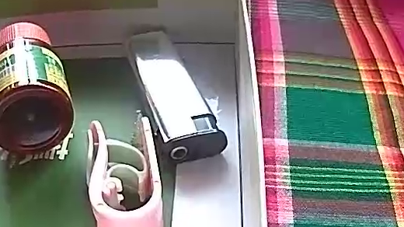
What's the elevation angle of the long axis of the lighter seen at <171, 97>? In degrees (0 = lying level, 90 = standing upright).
2 deg

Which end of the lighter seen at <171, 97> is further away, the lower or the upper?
upper

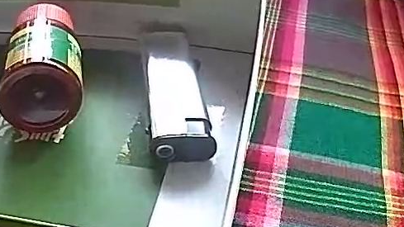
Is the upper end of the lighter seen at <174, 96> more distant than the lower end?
yes

